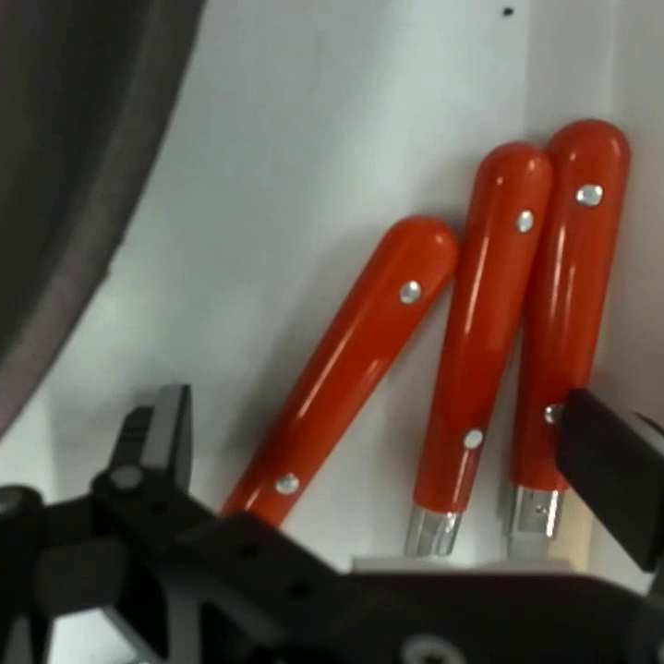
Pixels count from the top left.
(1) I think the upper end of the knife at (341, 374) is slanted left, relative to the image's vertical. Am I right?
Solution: no
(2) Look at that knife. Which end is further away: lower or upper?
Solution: lower
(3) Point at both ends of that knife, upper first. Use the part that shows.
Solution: (437, 218) and (246, 527)
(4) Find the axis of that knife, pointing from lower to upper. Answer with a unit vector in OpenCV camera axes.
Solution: x=0.51, y=-0.85, z=-0.10
